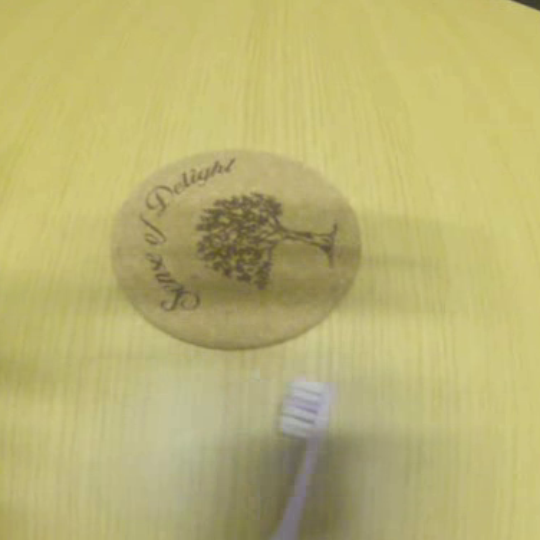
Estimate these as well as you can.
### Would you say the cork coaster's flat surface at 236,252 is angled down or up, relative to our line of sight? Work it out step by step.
Normal (right, down, forward): (0.06, -0.46, -0.88)
Result: Up

